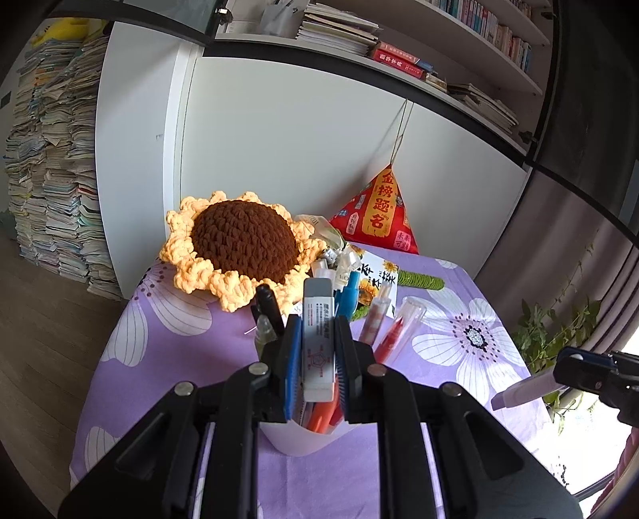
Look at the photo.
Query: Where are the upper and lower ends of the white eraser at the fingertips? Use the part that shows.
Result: column 317, row 278 and column 318, row 401
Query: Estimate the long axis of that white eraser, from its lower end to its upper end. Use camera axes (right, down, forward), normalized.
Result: (-0.01, -0.87, 0.50)
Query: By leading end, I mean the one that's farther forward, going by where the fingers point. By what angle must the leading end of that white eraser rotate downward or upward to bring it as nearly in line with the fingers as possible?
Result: Turn it down by 45°.
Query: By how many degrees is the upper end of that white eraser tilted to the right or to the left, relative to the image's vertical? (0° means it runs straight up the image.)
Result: 0°.
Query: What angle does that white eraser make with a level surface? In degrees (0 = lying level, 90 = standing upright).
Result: 23°.
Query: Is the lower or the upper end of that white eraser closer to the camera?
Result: Lower.
